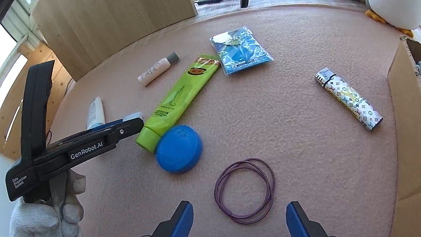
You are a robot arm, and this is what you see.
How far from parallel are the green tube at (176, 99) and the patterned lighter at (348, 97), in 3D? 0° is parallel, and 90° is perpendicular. 57°
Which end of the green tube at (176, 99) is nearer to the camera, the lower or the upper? the lower end
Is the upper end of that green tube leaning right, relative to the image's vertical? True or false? true
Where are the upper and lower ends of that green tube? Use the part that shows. (214, 55) and (143, 148)
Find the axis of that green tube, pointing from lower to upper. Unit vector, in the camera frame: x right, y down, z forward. x=0.48, y=-0.76, z=0.43
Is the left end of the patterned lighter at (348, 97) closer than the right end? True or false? false
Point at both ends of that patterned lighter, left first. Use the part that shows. (317, 71) and (377, 126)
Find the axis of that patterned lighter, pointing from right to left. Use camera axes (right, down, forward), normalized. x=-0.44, y=-0.63, z=0.64
